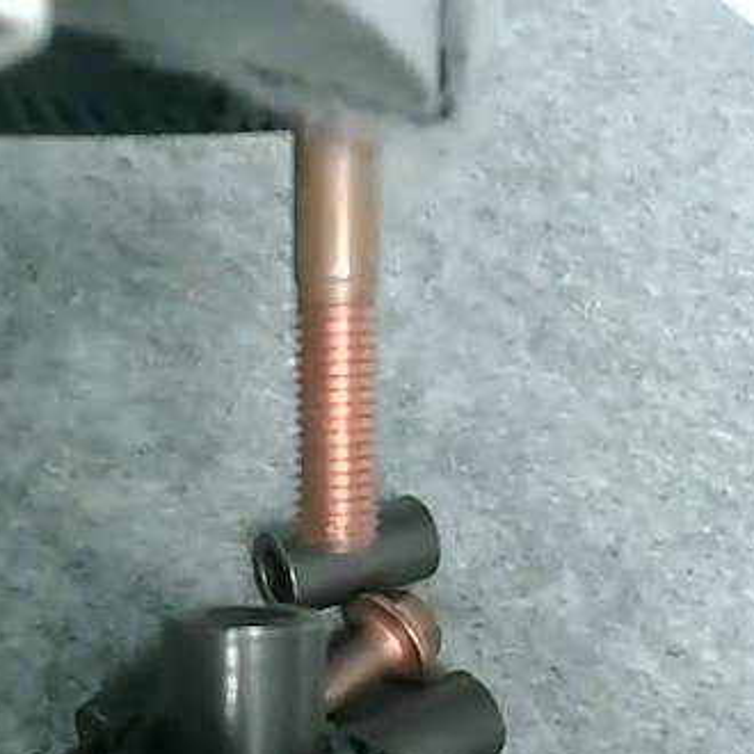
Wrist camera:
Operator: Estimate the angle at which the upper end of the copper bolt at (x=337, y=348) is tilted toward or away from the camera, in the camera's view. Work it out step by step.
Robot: Ends: upper (x=339, y=126); lower (x=335, y=551)
Axis, lower to upper (right, down, forward): x=0.01, y=-1.00, z=0.00
Result: 2° away
